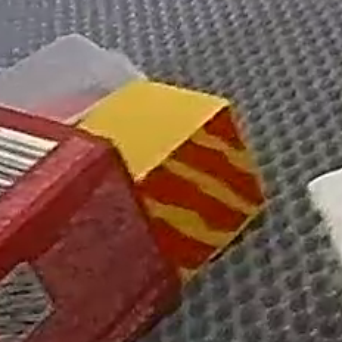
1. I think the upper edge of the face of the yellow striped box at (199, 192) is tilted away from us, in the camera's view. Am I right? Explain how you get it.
Normal (right, down, forward): [0.66, 0.20, -0.72]
Result: no
